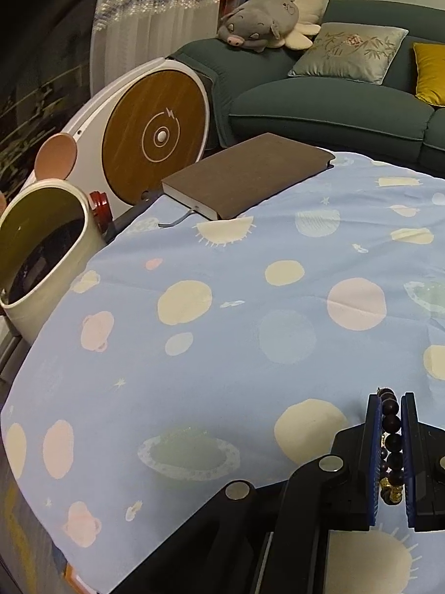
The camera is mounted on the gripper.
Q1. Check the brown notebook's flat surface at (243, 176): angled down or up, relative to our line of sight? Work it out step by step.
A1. Normal (right, down, forward): (-0.18, -0.63, -0.76)
Result: up

